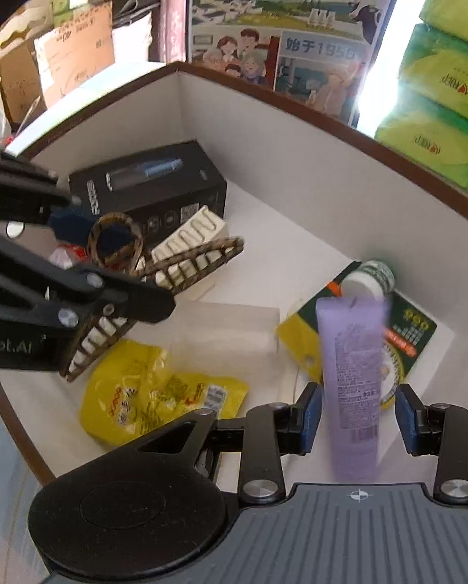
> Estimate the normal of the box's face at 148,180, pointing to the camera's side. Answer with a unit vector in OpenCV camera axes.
x=0.09, y=-0.55, z=-0.83
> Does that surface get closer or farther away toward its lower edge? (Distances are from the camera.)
Closer.
